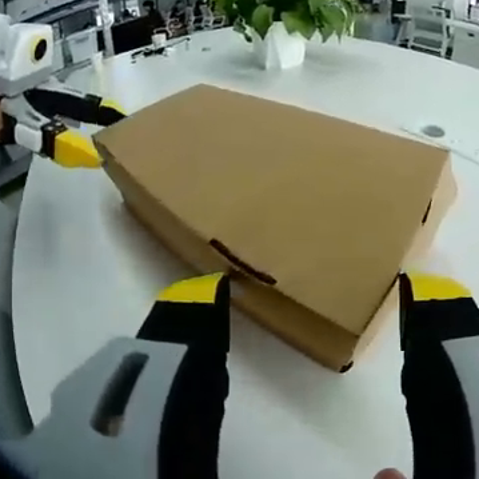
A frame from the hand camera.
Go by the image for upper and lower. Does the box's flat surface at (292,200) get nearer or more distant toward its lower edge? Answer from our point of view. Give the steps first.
Normal (right, down, forward): [-0.22, -0.63, -0.75]
Result: nearer
